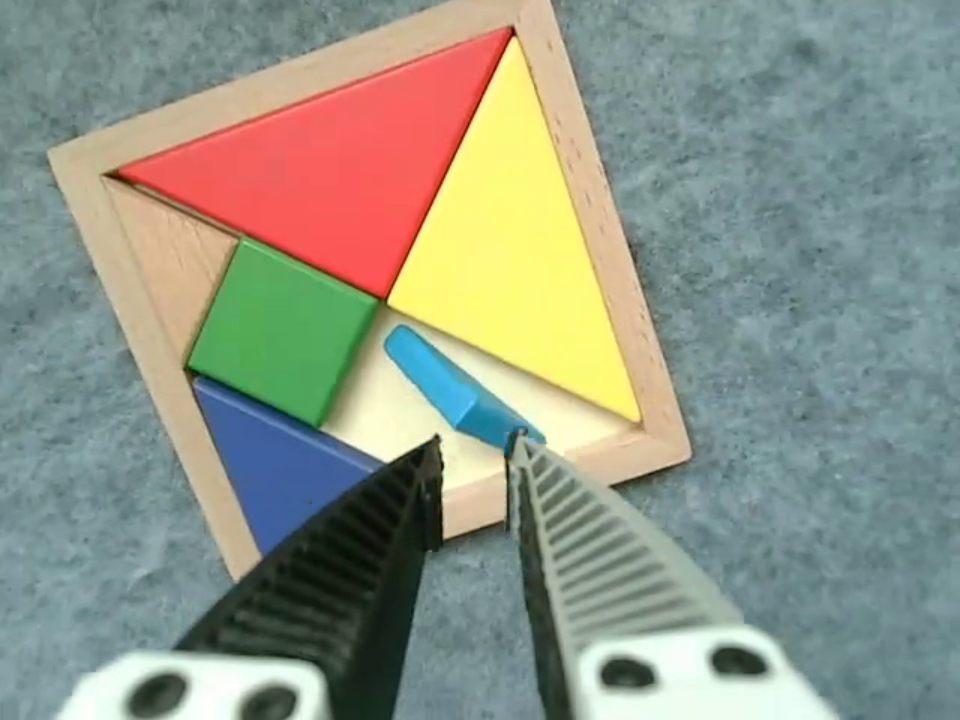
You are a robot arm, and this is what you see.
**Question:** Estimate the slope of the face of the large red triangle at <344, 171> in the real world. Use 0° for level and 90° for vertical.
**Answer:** 2 degrees

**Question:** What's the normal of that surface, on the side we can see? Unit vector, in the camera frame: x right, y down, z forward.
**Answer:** [-0.02, 0.13, -0.99]

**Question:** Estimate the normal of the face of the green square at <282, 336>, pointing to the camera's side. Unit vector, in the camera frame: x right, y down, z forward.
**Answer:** [-0.04, 0.15, -0.99]

